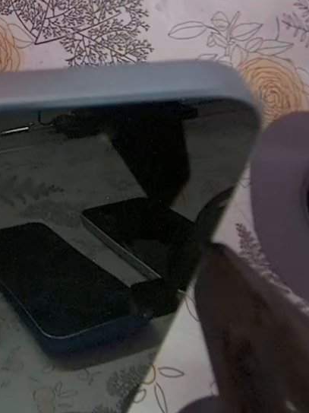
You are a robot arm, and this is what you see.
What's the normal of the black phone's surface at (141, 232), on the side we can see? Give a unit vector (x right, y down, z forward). [0.29, 0.82, -0.49]
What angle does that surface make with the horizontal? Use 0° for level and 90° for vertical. 56°
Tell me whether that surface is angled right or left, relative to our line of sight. Right
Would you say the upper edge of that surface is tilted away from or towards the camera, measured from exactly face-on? Towards the camera
